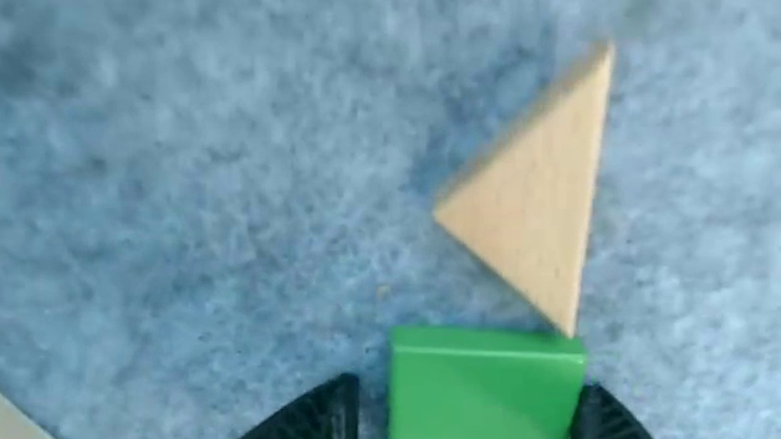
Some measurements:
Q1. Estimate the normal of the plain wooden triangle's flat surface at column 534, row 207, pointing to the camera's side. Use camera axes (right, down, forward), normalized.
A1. x=-0.13, y=0.48, z=-0.87

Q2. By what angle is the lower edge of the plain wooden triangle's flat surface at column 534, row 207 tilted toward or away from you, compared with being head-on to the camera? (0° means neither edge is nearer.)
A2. 28 degrees away

